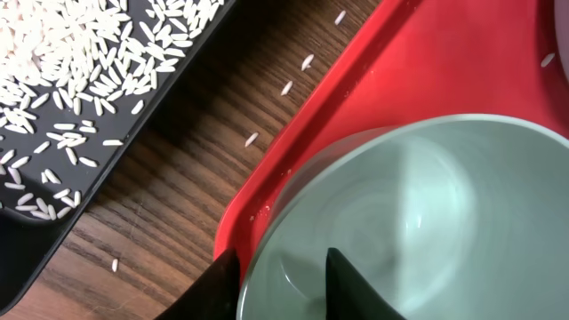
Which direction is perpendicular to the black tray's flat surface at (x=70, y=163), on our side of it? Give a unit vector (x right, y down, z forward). [0.15, 0.26, -0.95]
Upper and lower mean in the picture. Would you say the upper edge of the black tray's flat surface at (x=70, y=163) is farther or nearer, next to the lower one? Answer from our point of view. nearer
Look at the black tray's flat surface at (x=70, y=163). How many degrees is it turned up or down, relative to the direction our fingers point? 11 degrees up
